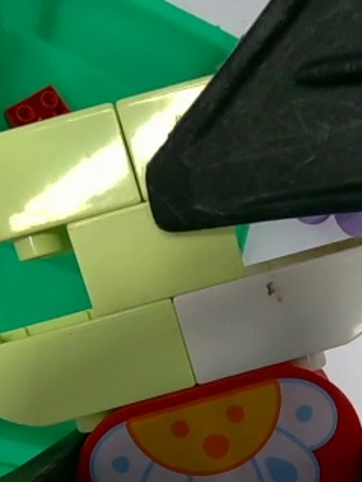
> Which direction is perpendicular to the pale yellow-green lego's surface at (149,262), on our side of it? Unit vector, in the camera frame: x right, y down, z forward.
[-0.04, 0.02, -1.00]
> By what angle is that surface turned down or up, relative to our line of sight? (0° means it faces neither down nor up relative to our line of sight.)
3° down
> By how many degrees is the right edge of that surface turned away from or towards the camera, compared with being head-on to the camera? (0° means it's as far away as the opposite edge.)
5° towards
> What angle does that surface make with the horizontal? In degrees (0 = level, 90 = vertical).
22°
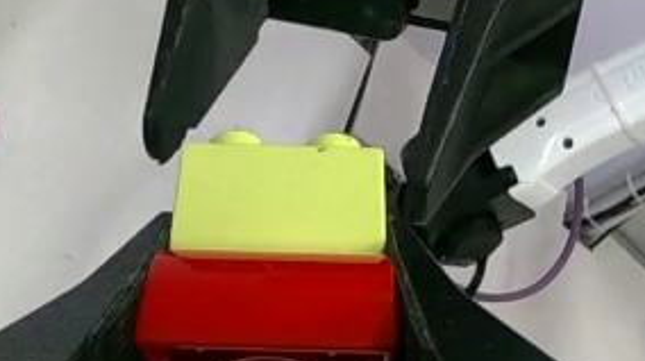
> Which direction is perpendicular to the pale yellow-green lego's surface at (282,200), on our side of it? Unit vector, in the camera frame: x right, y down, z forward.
[0.02, -0.48, -0.88]
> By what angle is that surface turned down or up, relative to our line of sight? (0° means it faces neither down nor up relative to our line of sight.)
28° up
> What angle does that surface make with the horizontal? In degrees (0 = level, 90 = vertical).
41°
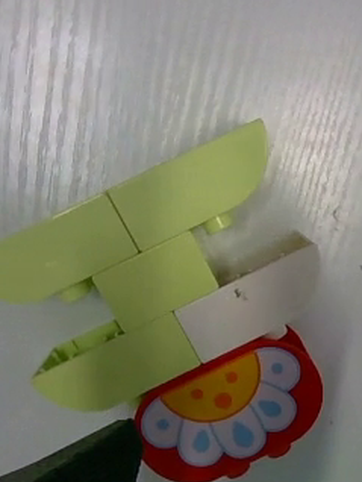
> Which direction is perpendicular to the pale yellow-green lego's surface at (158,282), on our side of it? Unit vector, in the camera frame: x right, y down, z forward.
[-0.02, 0.11, -0.99]
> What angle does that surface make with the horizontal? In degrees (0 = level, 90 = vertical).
1°
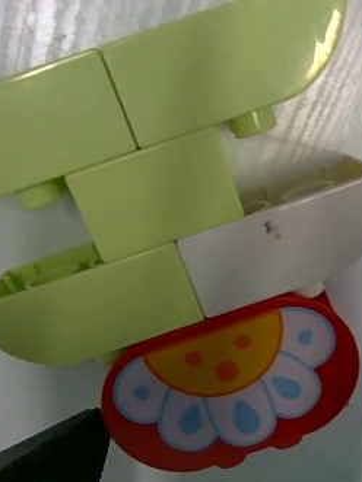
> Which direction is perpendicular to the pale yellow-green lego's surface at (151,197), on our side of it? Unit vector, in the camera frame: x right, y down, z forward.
[-0.01, 0.23, -0.97]
